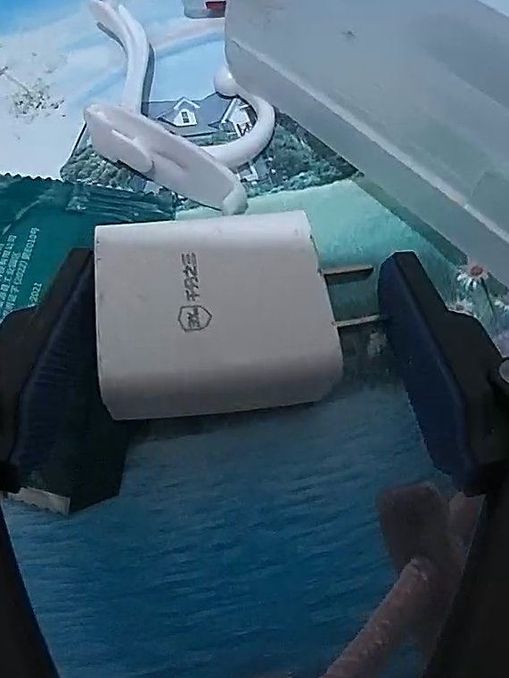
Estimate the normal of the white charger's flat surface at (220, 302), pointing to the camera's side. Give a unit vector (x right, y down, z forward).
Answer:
(0.01, -0.32, -0.95)
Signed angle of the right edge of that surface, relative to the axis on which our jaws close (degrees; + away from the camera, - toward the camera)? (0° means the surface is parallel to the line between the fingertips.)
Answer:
-2
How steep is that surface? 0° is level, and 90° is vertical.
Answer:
5°
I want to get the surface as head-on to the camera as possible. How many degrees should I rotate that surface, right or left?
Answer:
Turn it right by 3°
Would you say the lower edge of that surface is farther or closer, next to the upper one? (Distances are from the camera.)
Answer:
Closer
